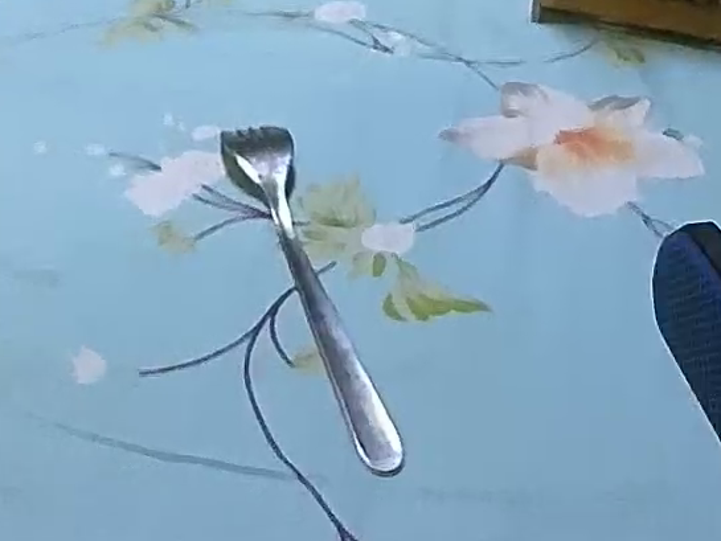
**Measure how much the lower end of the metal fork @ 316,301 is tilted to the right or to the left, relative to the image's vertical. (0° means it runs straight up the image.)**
Right by 22°

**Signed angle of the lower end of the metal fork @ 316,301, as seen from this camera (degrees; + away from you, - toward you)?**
-46

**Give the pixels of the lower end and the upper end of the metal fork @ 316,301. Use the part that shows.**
389,475 and 246,124

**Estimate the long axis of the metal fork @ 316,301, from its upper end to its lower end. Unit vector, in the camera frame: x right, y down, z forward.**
(0.31, 0.65, -0.69)

